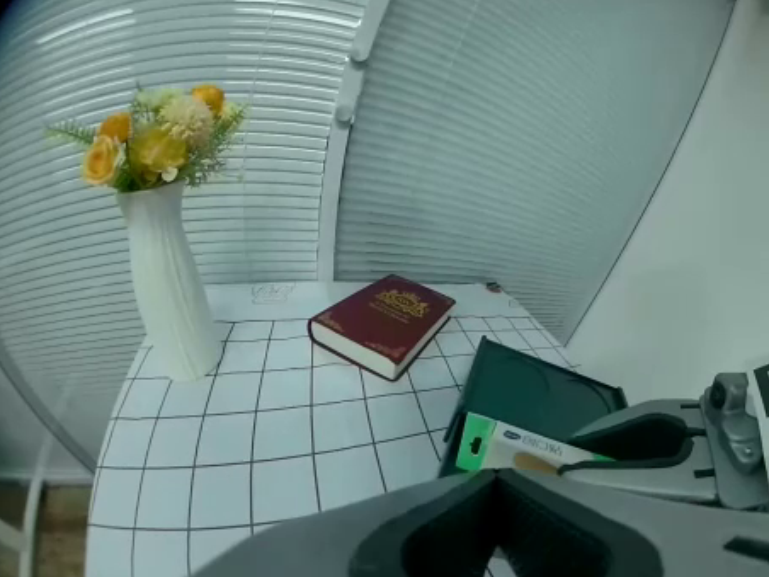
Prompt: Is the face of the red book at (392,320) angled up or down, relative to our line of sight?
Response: Up.

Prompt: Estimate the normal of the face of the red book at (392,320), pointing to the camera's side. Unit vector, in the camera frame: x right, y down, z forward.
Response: (0.11, -0.88, -0.47)

